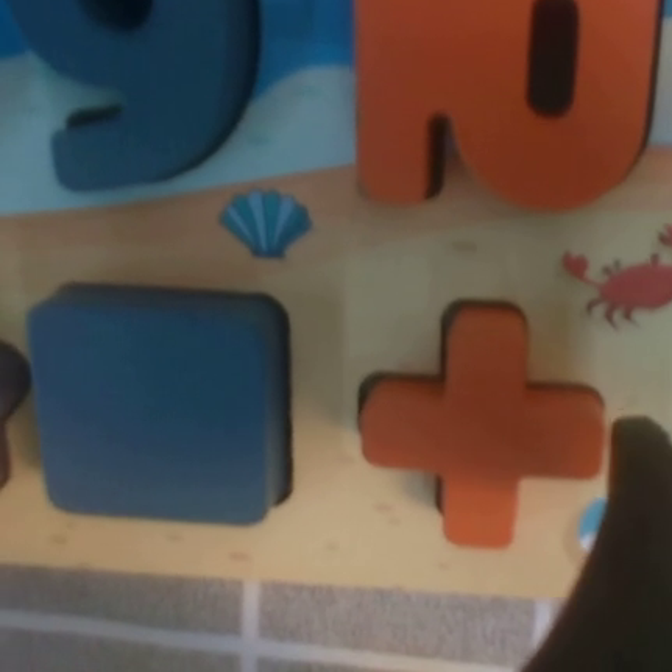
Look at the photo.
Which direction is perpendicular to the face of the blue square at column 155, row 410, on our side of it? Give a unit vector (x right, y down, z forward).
[-0.19, 0.32, -0.93]
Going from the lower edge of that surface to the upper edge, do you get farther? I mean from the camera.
no
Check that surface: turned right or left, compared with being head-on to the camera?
left
